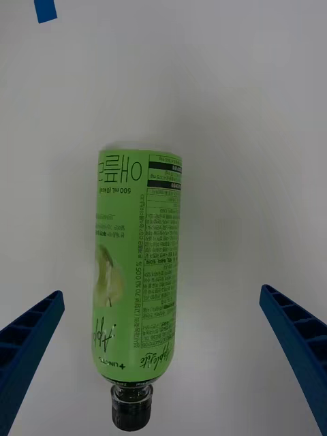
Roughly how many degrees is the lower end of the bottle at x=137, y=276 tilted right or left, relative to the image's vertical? 3 degrees left
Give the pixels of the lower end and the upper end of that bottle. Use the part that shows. x=129, y=431 and x=144, y=149
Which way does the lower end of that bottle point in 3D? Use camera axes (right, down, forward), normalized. (-0.05, 1.00, 0.00)
